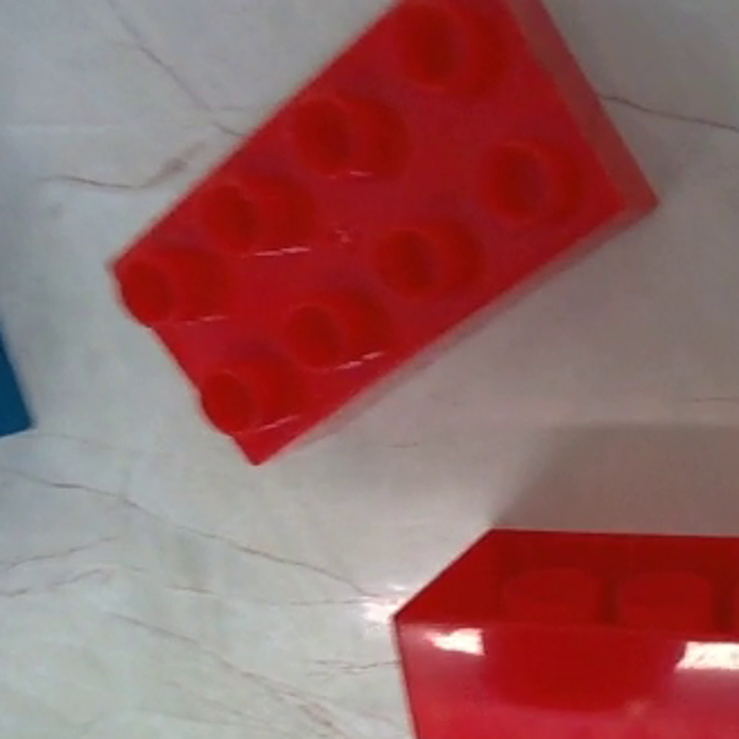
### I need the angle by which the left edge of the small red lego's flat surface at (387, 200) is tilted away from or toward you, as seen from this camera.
away by 27 degrees

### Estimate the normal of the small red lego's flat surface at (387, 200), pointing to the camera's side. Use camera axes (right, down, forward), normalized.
(-0.48, 0.22, -0.85)

